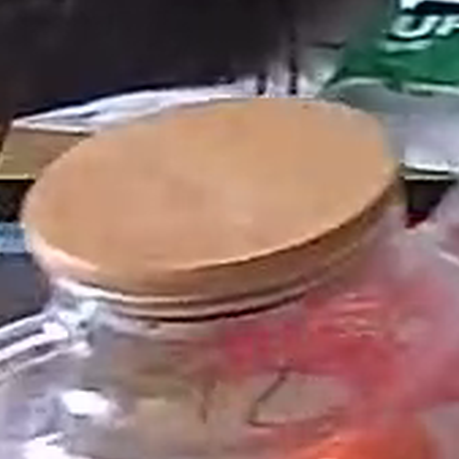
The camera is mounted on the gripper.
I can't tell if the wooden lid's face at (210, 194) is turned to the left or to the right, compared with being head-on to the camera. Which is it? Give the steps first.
Normal (right, down, forward): (-0.15, -0.84, -0.52)
Result: to the left
